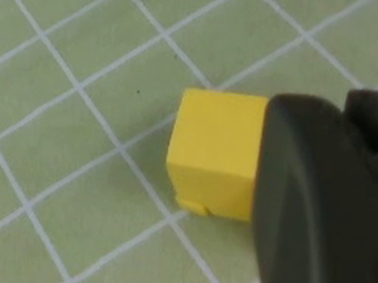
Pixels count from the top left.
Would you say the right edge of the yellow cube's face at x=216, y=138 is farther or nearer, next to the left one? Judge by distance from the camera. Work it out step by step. Normal (right, down, forward): [-0.19, -0.50, -0.84]
Result: Nearer
